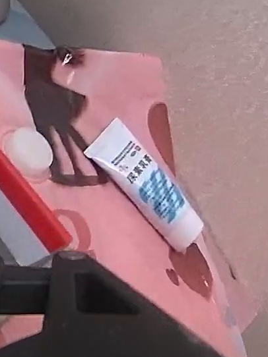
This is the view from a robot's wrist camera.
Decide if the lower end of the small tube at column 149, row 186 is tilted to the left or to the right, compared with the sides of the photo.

right

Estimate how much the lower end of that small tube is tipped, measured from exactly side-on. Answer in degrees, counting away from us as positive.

-1

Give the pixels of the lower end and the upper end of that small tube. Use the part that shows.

column 192, row 243 and column 102, row 131

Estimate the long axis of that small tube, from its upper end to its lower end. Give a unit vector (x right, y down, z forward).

(0.67, 0.74, -0.05)

